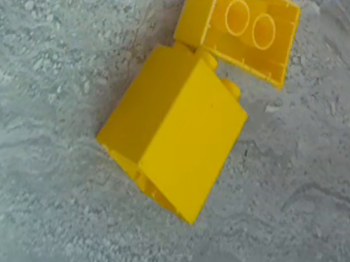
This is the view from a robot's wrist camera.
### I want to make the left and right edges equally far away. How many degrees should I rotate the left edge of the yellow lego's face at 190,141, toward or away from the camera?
turn it away from the camera by 35°

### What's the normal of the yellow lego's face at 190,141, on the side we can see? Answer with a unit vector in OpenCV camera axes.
(0.55, 0.22, -0.81)

